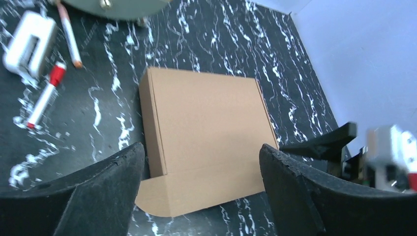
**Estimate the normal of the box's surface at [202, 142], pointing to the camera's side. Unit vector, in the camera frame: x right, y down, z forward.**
[0.51, -0.37, -0.78]

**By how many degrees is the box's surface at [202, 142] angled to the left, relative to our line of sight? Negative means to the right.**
-30

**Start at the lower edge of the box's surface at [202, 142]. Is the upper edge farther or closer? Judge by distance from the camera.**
Farther

